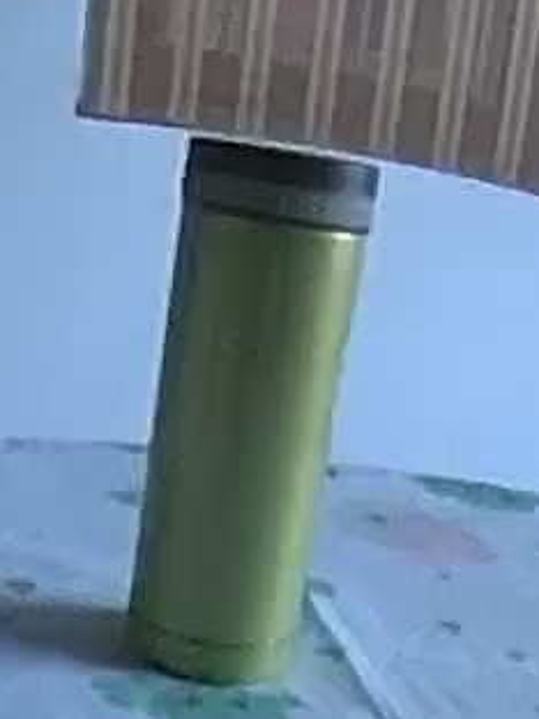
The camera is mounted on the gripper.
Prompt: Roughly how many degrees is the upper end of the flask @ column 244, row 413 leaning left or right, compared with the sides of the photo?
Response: 8° right

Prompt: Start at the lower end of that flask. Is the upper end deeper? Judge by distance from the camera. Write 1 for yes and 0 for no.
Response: 0

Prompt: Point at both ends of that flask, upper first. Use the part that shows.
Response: column 281, row 147 and column 204, row 682

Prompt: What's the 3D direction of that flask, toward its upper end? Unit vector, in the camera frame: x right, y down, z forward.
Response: x=0.15, y=-0.97, z=-0.19

